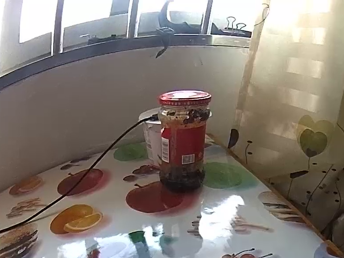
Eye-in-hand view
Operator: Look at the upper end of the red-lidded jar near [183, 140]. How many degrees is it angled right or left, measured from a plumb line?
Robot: right by 1°
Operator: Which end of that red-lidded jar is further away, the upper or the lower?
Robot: the lower end
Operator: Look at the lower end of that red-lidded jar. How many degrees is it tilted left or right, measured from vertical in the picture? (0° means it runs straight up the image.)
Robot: left by 3°
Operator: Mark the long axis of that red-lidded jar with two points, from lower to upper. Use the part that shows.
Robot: [182, 191] and [187, 90]
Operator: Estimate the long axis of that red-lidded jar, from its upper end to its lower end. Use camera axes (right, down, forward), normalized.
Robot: x=0.01, y=0.96, z=0.29
